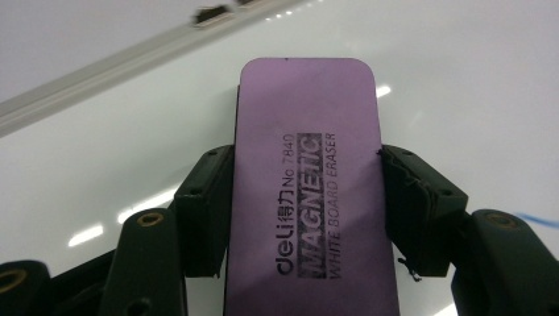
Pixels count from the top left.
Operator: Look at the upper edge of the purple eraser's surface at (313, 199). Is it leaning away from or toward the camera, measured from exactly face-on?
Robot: away from the camera
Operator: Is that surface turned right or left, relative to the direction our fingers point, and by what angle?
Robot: 0 degrees
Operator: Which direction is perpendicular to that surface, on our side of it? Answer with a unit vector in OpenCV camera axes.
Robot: x=-0.01, y=-0.34, z=-0.94
